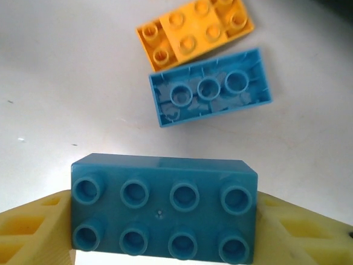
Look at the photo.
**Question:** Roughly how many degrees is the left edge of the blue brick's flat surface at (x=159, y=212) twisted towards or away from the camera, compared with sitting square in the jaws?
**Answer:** away by 4 degrees

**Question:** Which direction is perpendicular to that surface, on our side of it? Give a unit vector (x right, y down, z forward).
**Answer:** (-0.01, 0.05, -1.00)

